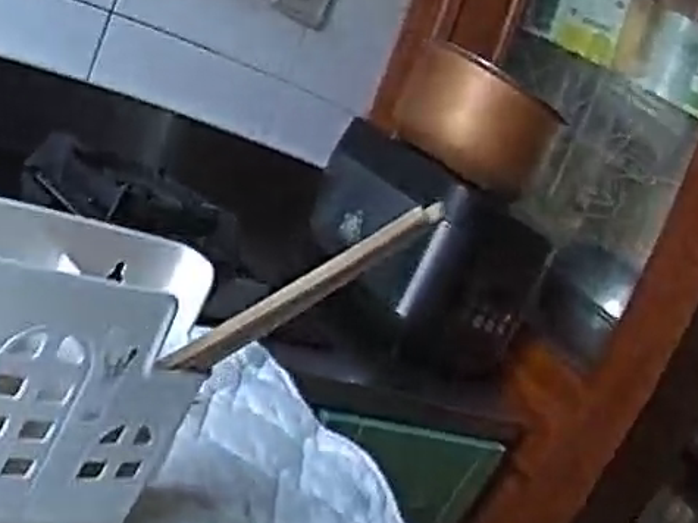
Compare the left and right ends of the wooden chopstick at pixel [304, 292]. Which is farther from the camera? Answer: left
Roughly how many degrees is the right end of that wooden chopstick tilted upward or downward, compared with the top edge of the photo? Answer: 32 deg up
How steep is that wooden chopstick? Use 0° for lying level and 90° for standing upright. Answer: 59 deg
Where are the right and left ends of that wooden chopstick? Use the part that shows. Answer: [442, 205] and [162, 377]
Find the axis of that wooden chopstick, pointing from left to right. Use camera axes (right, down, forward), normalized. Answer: [0.83, -0.50, -0.25]
